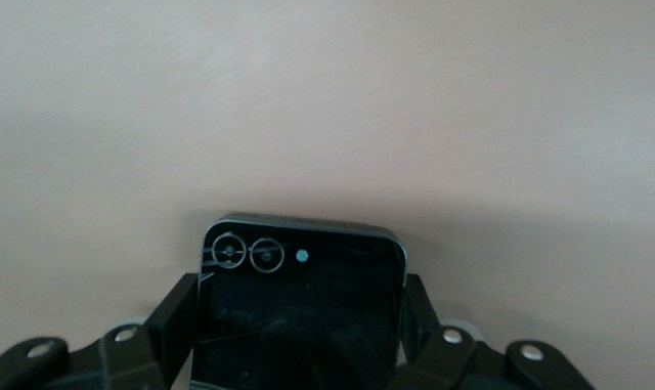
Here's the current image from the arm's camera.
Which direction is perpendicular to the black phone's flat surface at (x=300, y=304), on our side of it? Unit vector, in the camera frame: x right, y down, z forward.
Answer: [-0.02, 0.08, -1.00]
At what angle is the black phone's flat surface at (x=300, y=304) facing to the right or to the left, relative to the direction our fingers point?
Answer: Left by 1 deg.
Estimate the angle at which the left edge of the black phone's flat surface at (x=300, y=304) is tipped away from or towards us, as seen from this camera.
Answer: Away by 5 deg.
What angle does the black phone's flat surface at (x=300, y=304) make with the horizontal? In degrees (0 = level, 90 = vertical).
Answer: 3 deg.
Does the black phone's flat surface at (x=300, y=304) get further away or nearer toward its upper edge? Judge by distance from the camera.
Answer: Nearer.
